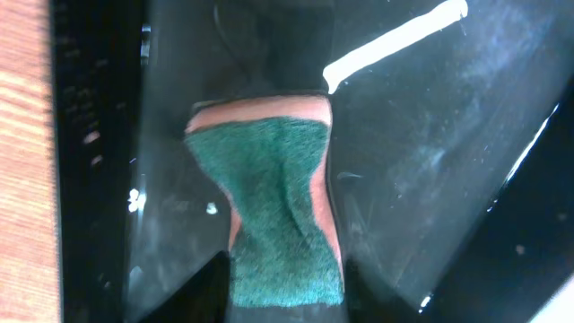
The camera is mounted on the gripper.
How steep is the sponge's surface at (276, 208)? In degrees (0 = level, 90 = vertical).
2°.
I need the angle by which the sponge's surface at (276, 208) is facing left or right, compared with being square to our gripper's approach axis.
Left by 4°.
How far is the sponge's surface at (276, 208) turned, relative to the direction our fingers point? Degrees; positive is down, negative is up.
-4
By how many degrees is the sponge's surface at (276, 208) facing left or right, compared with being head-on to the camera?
Left by 7°.
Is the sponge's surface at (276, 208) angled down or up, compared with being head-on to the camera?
Down.
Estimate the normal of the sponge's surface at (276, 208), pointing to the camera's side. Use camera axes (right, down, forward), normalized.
[-0.07, 0.37, -0.93]
